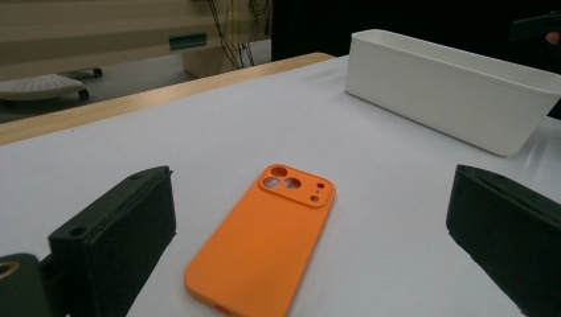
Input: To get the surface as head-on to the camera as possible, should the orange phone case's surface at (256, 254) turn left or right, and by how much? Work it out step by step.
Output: Normal (right, down, forward): [0.08, -0.80, -0.60]
Result: Turn it 1 deg left
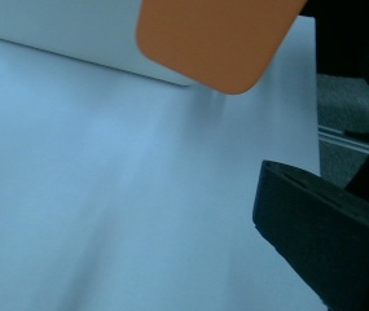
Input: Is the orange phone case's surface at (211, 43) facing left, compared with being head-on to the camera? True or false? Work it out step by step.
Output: Normal (right, down, forward): [-0.38, 0.51, -0.77]
Result: True
